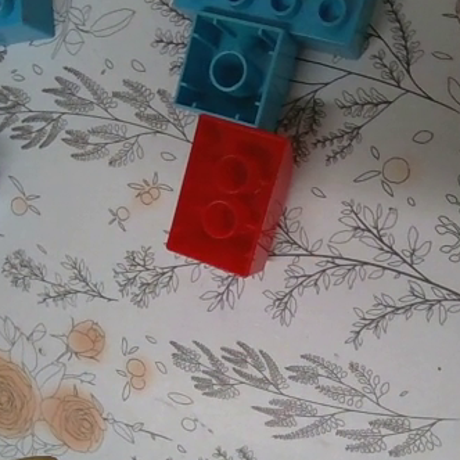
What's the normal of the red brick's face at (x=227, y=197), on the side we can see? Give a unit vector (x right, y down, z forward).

(-0.35, 0.05, -0.94)

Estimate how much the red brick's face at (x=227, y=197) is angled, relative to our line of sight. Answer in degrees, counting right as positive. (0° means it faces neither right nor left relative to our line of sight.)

-21

